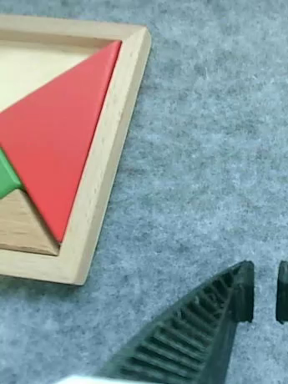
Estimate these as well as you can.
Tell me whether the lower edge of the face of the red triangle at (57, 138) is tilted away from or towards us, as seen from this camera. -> Towards
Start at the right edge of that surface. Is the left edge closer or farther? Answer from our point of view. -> Farther
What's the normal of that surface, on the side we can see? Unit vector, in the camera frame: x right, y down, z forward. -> [-0.33, -0.31, -0.89]
